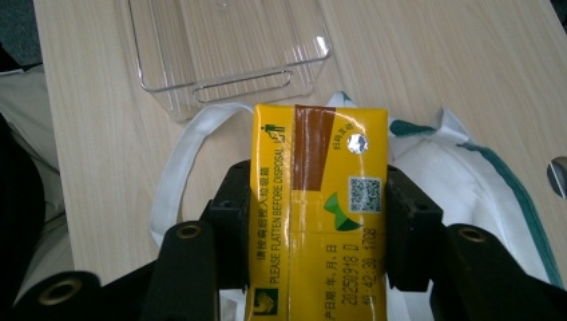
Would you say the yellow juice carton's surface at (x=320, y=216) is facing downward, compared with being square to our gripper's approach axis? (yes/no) no
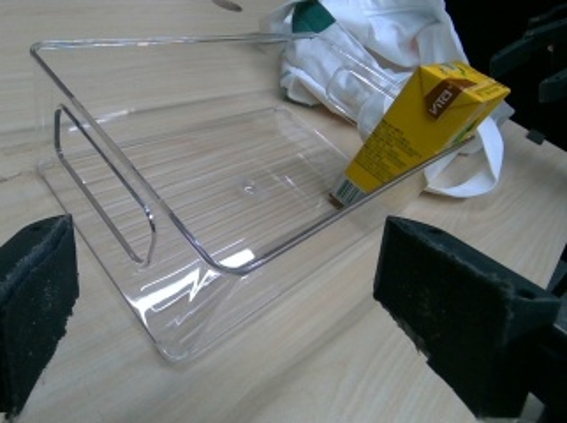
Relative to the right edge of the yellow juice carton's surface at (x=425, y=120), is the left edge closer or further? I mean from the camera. further
